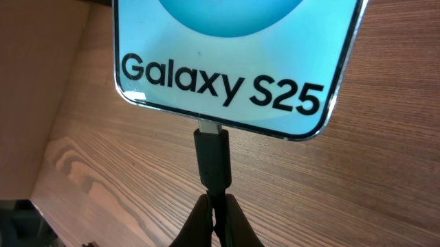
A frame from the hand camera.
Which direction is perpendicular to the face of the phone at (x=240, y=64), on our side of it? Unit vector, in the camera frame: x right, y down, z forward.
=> [-0.26, 0.24, -0.93]
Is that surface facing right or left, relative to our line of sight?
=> Left.
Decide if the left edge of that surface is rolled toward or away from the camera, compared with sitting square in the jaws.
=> Away from the camera.
